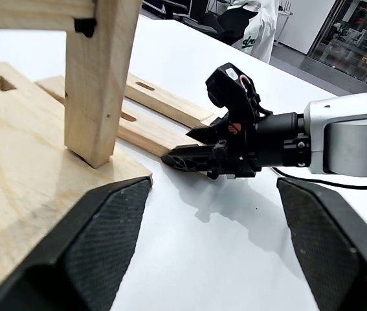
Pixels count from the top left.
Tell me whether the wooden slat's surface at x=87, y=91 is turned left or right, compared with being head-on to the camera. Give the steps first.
Normal (right, down, forward): (-0.47, 0.44, -0.76)
Result: Left

